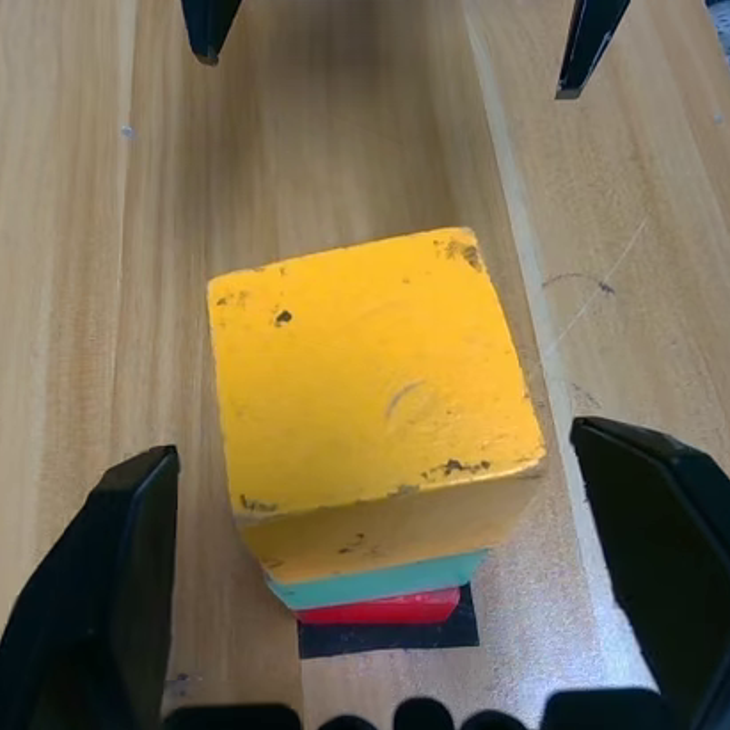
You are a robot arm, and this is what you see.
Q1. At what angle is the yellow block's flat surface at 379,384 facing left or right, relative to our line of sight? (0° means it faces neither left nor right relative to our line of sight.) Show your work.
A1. Normal (right, down, forward): (-0.02, -0.46, -0.89)
Result: 0°.

